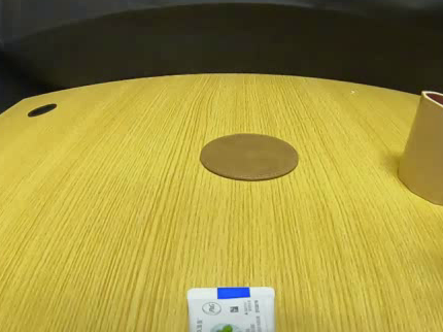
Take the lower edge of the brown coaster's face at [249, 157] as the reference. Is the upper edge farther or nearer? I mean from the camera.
Farther.
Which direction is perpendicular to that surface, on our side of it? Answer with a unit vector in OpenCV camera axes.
x=-0.02, y=-0.84, z=-0.55
